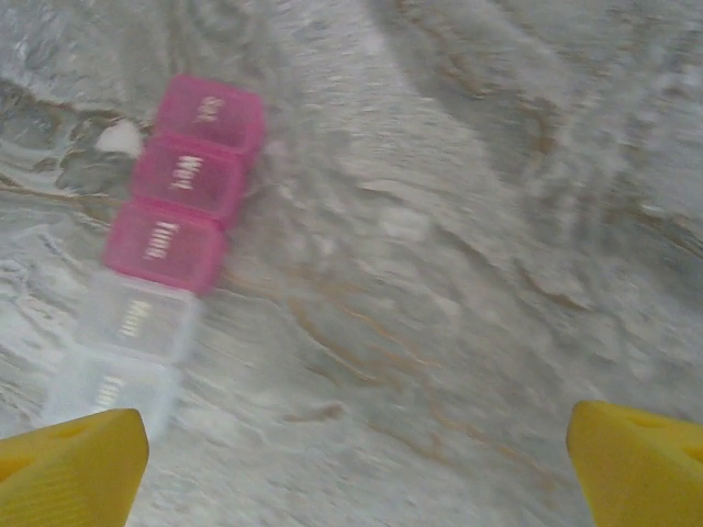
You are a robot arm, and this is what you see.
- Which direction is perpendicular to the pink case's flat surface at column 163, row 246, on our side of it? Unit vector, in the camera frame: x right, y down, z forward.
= (0.10, -0.21, -0.97)
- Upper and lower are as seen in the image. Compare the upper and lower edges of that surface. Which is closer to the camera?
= Lower
